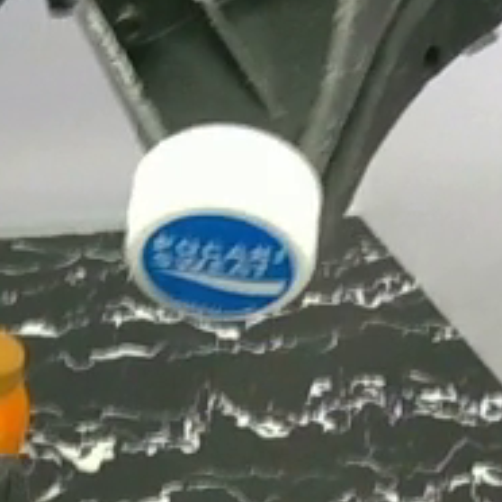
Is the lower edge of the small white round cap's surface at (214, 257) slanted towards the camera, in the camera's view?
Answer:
no
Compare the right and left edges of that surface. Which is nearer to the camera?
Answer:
right
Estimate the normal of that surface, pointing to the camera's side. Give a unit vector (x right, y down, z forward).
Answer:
[-0.10, 0.80, -0.59]
